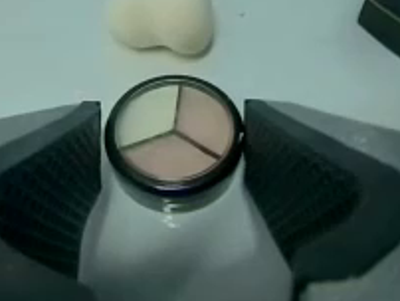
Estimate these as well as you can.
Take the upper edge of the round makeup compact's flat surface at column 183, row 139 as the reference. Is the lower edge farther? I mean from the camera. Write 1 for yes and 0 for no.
0

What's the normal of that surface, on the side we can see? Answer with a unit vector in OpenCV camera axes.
x=0.04, y=-0.23, z=-0.97

